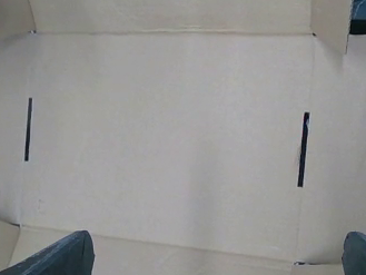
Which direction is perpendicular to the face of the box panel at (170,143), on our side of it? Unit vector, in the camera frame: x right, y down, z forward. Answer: (-0.34, -0.10, -0.94)
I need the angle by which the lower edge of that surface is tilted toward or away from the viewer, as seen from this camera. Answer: 5° toward
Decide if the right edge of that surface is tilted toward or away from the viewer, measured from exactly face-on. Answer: Toward
